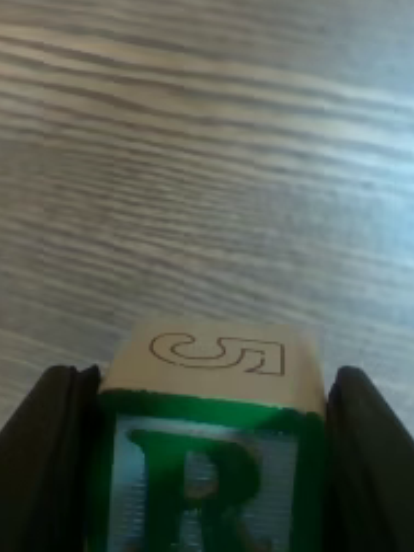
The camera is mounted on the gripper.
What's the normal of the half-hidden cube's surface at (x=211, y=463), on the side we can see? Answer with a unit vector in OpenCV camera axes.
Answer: x=-0.07, y=0.21, z=-0.97
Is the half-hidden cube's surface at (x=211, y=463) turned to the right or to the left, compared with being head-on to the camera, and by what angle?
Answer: to the left by 5°
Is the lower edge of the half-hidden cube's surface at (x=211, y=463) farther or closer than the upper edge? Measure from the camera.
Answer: farther
